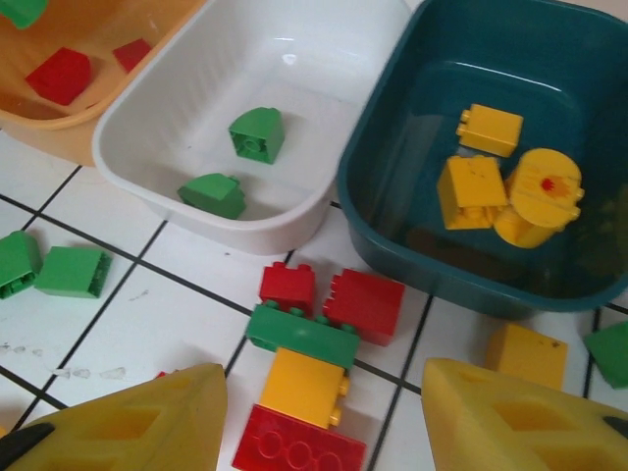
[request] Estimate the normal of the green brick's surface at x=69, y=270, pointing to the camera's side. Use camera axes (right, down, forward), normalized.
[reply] (-0.06, -0.46, -0.88)
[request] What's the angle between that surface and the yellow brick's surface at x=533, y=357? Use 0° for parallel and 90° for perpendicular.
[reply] 1 deg
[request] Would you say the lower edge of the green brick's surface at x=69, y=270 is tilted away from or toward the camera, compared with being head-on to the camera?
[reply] toward
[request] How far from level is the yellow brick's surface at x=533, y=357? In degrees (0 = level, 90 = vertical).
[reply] 1 deg
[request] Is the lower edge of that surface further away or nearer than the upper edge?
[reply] nearer
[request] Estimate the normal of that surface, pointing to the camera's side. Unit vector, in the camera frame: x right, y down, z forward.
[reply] (-0.07, -0.47, -0.88)
